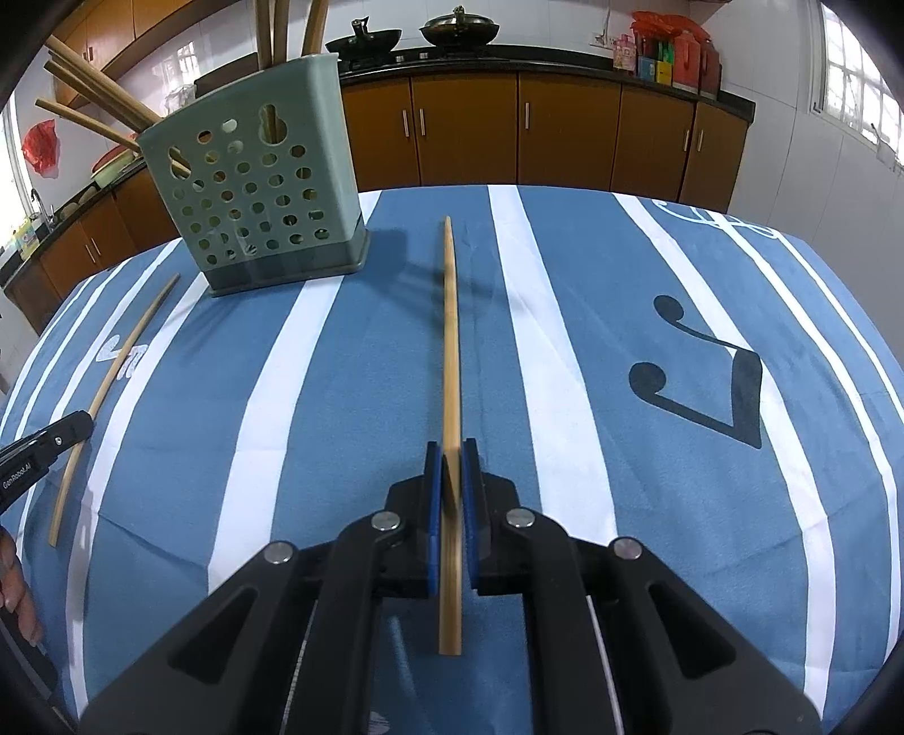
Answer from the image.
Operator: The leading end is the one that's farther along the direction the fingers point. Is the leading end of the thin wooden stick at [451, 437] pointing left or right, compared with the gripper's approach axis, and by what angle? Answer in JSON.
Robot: {"direction": "none", "degrees": 0}
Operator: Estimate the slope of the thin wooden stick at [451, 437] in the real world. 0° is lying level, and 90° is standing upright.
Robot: 1 deg
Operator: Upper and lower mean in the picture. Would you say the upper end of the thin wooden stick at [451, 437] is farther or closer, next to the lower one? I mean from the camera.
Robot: farther
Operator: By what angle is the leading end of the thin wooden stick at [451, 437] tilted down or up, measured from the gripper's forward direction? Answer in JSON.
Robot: {"direction": "up", "degrees": 35}
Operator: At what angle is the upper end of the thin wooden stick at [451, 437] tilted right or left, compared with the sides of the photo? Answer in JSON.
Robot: {"direction": "none", "degrees": 0}
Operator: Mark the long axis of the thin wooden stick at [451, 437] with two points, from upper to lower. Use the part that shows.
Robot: [449, 216] and [453, 655]
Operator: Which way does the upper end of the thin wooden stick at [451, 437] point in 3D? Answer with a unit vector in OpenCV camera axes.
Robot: (-0.01, -0.76, 0.65)
